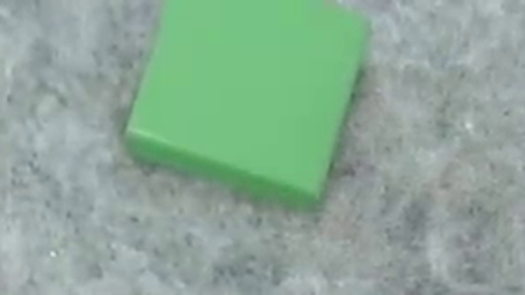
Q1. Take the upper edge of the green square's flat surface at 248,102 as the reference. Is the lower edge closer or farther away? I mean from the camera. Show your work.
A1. Normal (right, down, forward): [0.14, -0.36, -0.92]
Result: Closer.

